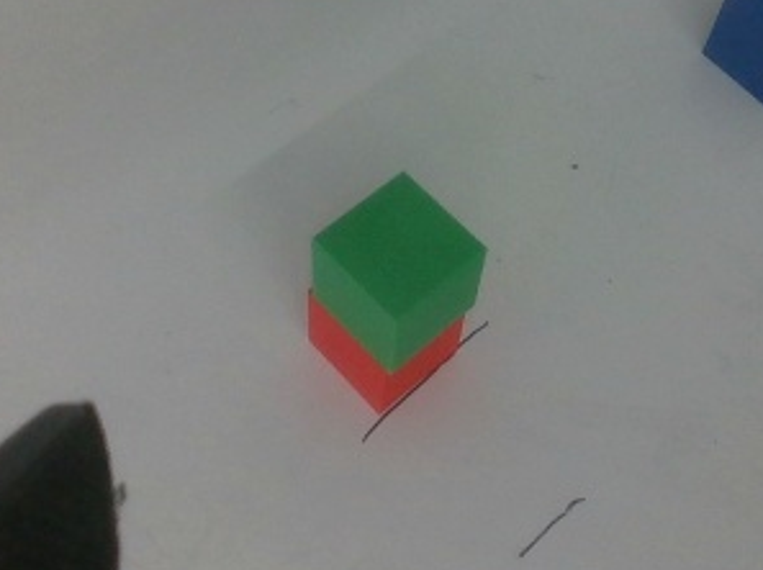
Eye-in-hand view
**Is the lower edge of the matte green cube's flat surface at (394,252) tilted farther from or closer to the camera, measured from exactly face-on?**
Closer

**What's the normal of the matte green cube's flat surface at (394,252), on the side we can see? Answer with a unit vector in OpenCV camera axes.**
(0.02, -0.34, -0.94)

